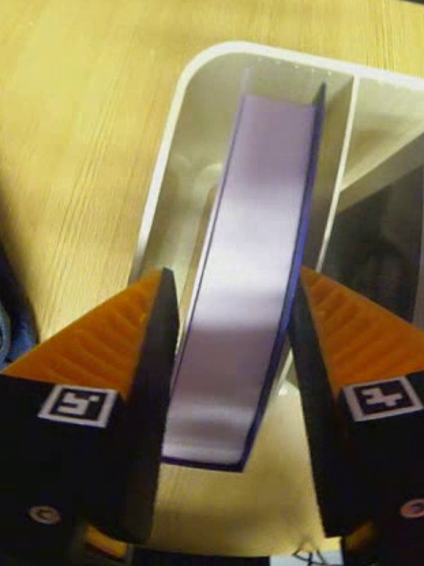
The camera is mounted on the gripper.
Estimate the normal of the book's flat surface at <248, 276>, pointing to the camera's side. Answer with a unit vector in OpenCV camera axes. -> [0.05, 0.00, -1.00]
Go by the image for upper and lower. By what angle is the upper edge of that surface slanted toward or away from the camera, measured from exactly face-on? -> Away by 1°.
